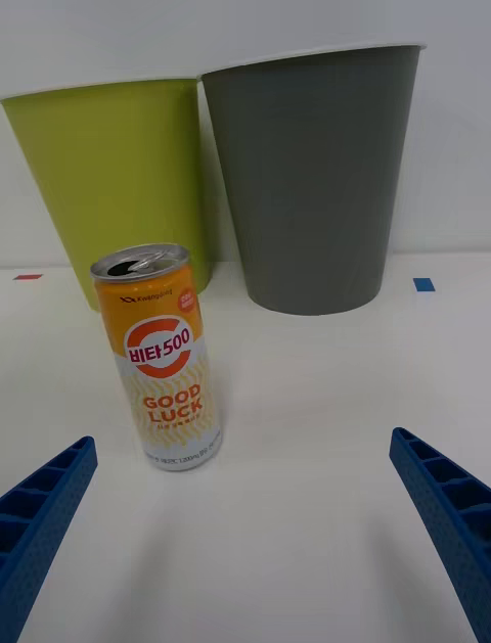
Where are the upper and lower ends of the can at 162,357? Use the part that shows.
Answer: 137,246 and 188,468
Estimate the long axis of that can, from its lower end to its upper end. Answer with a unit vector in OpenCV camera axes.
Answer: x=-0.08, y=-0.87, z=-0.48
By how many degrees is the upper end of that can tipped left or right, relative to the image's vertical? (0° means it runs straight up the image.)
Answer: left by 13°
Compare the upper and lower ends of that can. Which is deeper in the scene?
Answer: lower
